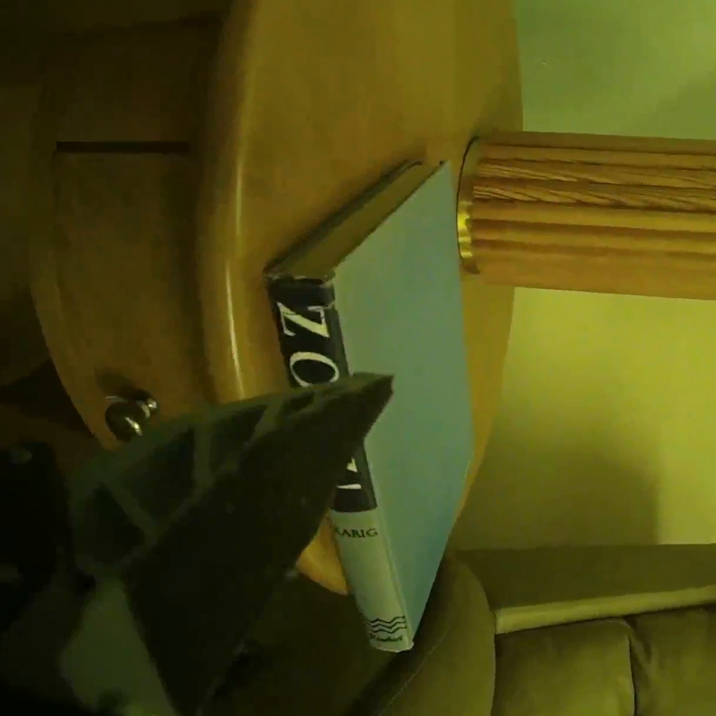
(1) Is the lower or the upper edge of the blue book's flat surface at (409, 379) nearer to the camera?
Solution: upper
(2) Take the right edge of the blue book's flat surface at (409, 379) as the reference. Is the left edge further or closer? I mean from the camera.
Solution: closer
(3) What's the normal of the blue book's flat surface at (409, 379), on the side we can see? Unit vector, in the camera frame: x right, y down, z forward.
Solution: x=0.90, y=0.10, z=-0.42
